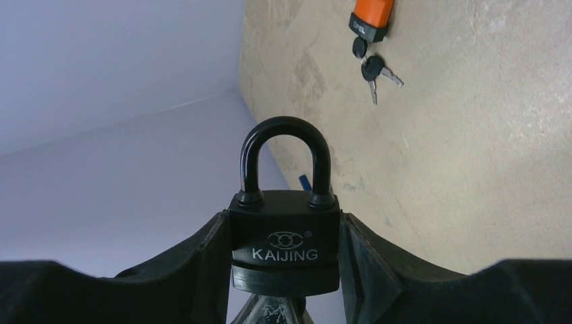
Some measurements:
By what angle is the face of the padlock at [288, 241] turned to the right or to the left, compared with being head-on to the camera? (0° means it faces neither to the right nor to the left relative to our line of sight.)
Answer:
0°
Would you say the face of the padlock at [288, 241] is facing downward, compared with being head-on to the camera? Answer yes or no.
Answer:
yes
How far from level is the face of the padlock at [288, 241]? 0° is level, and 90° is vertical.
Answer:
65°
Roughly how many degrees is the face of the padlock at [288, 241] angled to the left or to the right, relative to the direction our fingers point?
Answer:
0°
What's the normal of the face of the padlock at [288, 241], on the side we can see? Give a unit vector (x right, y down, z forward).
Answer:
x=-0.01, y=0.22, z=-0.97
